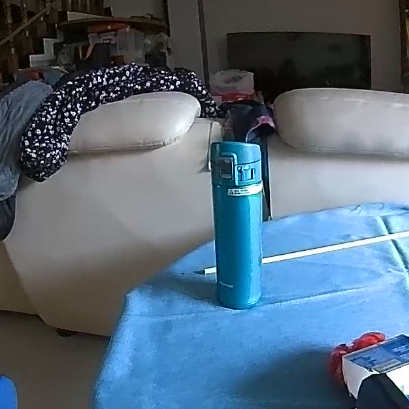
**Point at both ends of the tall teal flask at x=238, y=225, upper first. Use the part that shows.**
x=236, y=141 and x=238, y=308

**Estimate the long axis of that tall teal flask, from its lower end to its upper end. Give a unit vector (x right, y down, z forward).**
x=-0.04, y=-0.93, z=-0.37

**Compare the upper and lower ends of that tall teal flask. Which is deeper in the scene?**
lower

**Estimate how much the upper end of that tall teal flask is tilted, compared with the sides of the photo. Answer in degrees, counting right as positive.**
0

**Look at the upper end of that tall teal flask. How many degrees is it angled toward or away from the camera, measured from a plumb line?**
1° toward

